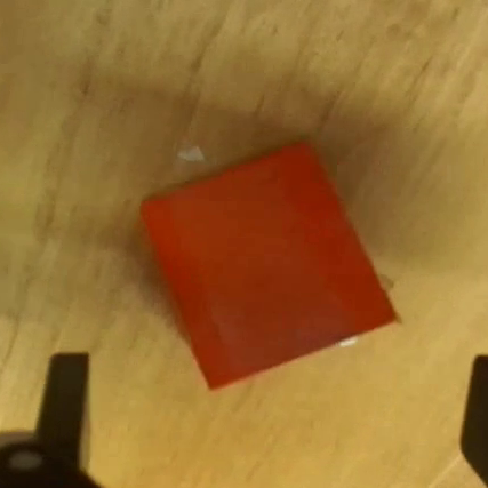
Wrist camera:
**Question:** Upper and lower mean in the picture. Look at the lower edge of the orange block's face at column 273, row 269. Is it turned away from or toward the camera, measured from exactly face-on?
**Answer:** Toward.

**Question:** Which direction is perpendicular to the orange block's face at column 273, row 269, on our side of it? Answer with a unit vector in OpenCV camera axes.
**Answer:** (-0.03, -0.38, -0.92)

